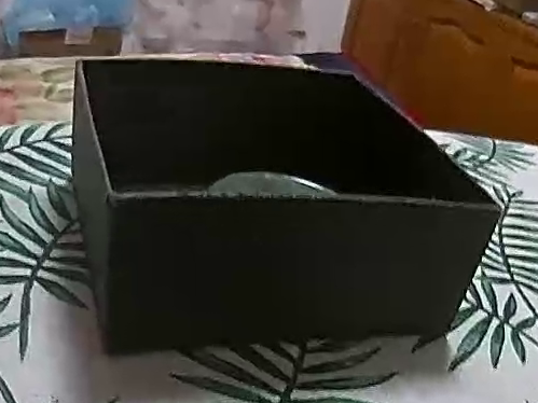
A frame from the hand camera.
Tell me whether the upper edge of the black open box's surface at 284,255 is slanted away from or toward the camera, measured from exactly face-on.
Toward the camera
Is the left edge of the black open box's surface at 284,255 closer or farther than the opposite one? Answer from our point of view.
Closer
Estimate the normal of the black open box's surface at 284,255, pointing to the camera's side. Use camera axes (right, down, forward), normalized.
(0.30, 0.51, -0.81)
